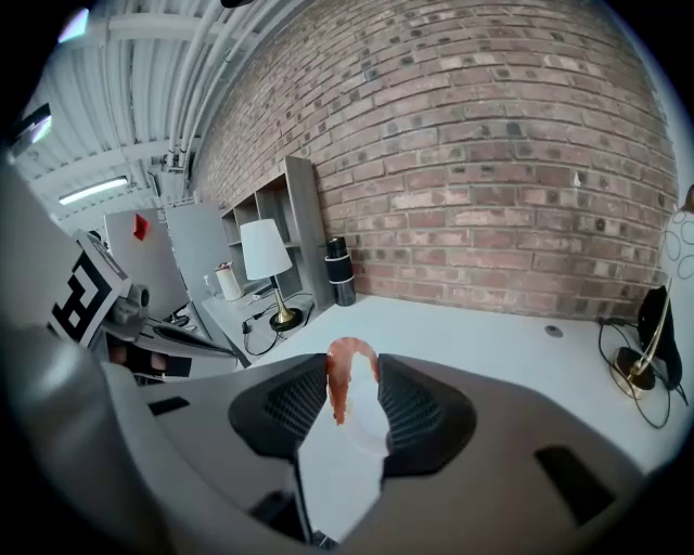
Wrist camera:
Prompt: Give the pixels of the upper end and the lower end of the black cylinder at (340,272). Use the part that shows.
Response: (334,237) and (346,306)

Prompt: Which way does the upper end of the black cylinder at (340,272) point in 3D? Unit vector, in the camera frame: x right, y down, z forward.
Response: (-0.15, -0.93, -0.33)

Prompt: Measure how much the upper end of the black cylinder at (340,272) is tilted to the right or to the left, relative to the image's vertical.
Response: to the left by 10°

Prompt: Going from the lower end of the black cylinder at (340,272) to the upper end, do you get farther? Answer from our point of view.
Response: nope

